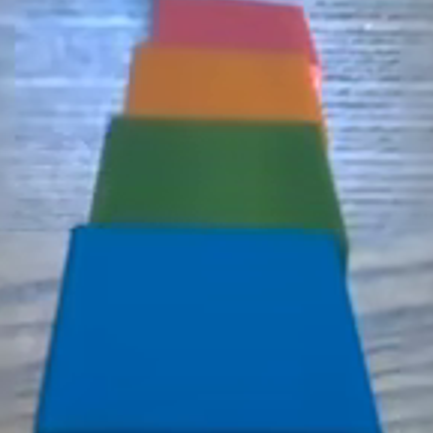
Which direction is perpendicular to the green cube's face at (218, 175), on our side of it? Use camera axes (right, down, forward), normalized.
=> (0.02, -0.79, -0.62)
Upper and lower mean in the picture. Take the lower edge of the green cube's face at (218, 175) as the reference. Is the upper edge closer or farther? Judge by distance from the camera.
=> farther
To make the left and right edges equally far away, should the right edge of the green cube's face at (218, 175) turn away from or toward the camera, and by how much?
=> turn it toward the camera by 2 degrees
